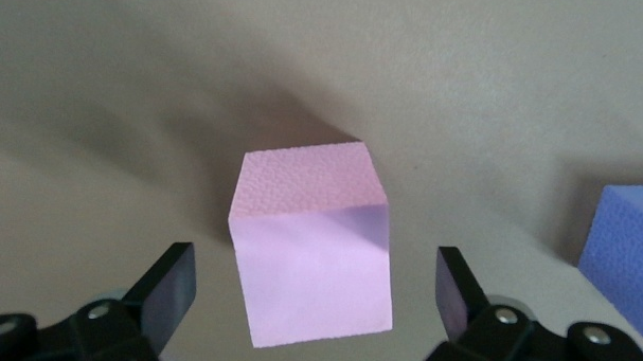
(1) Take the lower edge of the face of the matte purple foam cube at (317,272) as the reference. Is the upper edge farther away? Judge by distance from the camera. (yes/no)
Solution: no
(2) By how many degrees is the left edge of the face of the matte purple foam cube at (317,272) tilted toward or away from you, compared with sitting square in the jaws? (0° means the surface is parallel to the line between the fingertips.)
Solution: toward by 6 deg
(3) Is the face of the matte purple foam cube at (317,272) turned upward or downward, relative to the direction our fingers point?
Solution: down
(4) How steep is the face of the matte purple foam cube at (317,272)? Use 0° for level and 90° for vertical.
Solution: 2 deg
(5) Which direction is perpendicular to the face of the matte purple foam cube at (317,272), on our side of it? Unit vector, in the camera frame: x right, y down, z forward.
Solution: x=0.05, y=0.44, z=-0.90
